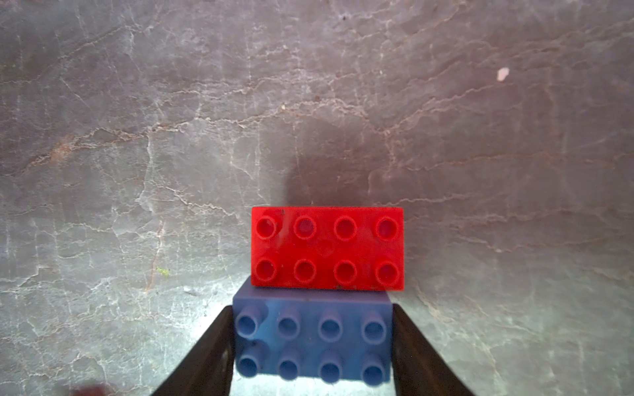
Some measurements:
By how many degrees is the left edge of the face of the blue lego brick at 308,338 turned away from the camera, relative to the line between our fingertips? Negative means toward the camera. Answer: 3
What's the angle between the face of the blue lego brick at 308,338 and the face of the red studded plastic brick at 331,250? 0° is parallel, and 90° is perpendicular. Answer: 1°
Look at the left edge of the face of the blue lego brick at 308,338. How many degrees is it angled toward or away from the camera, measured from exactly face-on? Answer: away from the camera by 5°
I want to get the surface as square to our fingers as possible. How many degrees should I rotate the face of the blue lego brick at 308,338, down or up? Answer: turn it down by 26°
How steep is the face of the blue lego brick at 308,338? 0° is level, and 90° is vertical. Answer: 1°
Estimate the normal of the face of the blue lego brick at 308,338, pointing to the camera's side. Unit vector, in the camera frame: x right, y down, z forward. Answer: [-0.04, 0.02, -1.00]
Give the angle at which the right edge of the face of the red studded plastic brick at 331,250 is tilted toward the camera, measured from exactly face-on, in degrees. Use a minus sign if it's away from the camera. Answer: 0
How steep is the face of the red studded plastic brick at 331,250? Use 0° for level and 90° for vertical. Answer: 1°
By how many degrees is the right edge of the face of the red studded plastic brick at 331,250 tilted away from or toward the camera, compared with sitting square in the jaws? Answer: toward the camera by 4°
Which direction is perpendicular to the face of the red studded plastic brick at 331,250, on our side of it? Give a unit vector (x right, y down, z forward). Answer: [-0.06, 0.03, -1.00]
